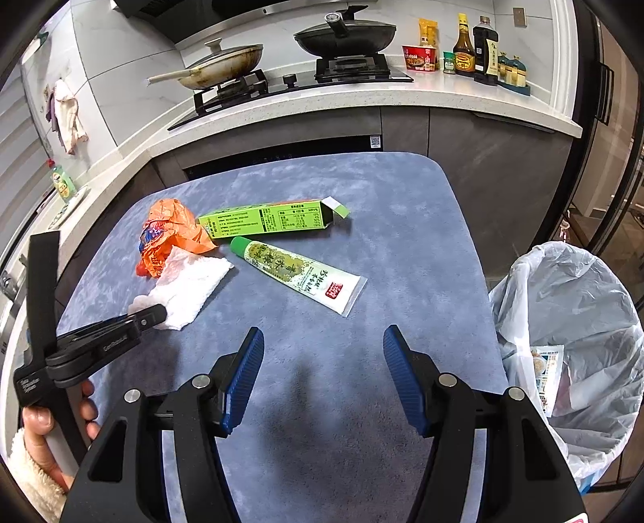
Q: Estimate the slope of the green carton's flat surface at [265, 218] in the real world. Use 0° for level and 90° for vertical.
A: 68 deg
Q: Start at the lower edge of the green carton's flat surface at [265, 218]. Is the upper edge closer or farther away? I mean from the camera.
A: closer
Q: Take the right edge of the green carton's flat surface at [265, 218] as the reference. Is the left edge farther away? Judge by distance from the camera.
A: yes
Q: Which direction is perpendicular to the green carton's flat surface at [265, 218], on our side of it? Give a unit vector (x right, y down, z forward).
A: x=-0.21, y=0.48, z=-0.85
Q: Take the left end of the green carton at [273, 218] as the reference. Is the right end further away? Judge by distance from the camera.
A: no
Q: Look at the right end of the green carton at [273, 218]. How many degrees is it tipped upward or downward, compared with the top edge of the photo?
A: 5 deg up
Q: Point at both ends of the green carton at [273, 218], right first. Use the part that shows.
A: [348, 212] and [198, 226]
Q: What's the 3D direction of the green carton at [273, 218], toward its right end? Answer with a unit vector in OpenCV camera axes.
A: x=0.97, y=-0.02, z=-0.23
